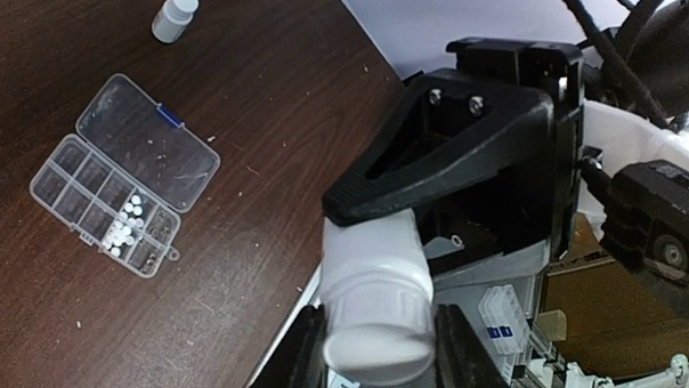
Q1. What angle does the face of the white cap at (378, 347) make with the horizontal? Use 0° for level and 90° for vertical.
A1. 63 degrees

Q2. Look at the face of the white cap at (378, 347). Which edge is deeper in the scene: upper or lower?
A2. lower

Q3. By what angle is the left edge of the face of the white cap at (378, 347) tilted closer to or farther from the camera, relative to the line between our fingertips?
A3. 3 degrees farther

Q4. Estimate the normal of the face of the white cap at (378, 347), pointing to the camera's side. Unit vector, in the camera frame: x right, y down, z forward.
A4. (-0.13, 0.40, -0.90)

